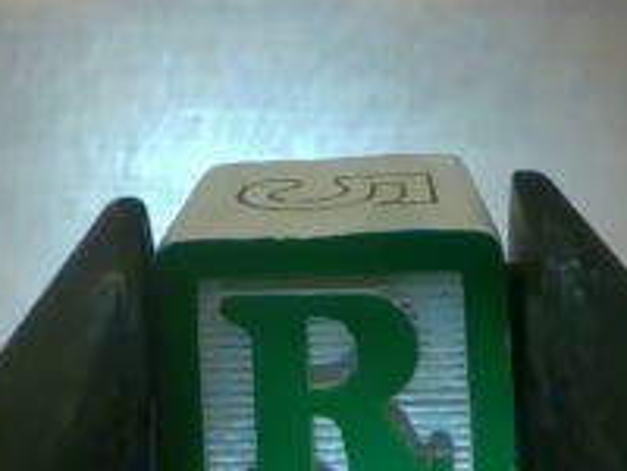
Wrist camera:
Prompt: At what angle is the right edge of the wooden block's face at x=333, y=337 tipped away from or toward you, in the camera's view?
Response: toward me by 1 deg

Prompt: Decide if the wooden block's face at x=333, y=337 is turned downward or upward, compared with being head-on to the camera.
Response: downward

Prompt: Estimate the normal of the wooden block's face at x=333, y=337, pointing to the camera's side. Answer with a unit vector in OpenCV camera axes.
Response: [-0.03, 0.25, -0.97]

